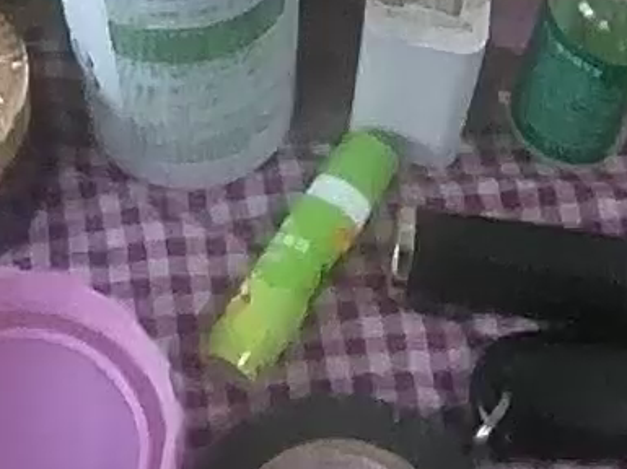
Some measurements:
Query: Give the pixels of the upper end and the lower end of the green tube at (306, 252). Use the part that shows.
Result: (386, 133) and (225, 370)
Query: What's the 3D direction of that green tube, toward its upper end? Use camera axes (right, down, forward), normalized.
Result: [0.52, -0.76, 0.40]
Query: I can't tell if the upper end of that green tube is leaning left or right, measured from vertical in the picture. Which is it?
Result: Right.
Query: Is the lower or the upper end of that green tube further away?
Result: Upper.
